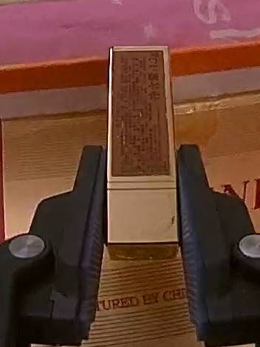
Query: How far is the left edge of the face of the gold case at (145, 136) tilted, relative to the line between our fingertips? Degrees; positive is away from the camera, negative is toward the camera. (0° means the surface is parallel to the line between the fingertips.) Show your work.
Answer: Normal (right, down, forward): x=0.06, y=-0.40, z=-0.92
Line between the fingertips: x=1.00, y=0.01, z=-0.02
Result: -4
